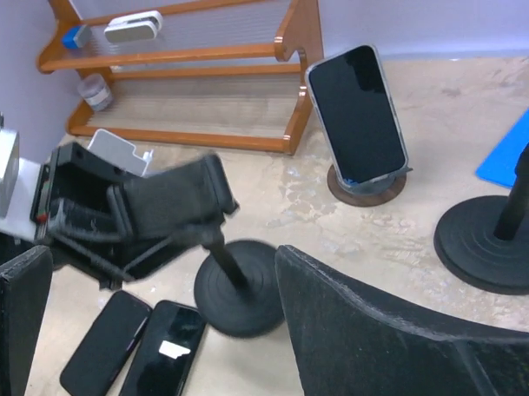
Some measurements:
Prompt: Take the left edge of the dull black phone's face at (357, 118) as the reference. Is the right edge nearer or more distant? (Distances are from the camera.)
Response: more distant

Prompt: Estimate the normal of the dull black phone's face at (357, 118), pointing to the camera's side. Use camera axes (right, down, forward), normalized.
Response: x=0.07, y=0.29, z=-0.95

